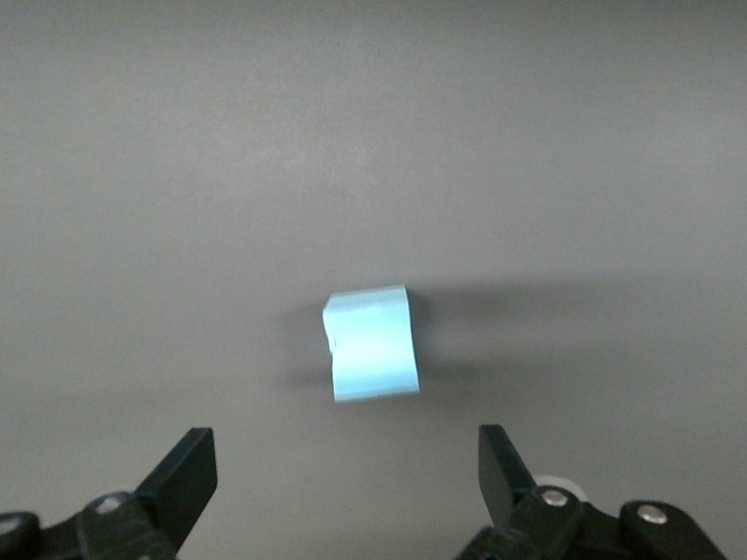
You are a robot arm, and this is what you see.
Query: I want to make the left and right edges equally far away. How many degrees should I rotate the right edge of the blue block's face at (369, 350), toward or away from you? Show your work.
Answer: Normal (right, down, forward): x=-0.04, y=0.01, z=-1.00
Result: Turn it 3° away from me
